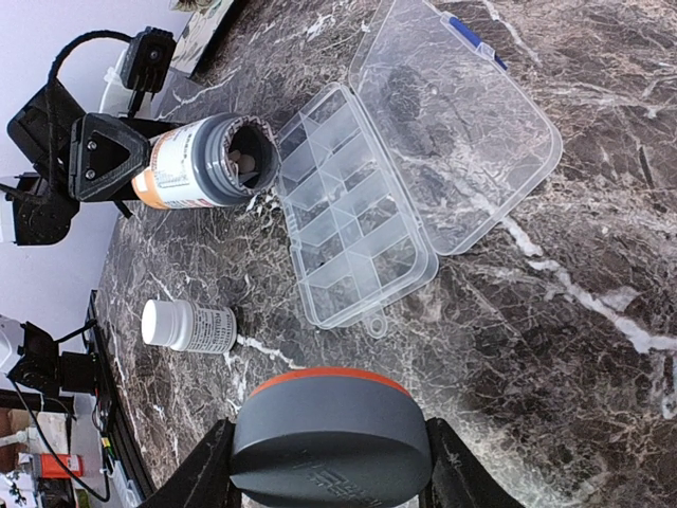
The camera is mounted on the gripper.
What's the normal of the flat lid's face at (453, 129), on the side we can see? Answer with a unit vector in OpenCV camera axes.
x=-0.65, y=-0.21, z=-0.73

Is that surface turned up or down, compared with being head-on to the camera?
up

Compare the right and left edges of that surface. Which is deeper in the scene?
left

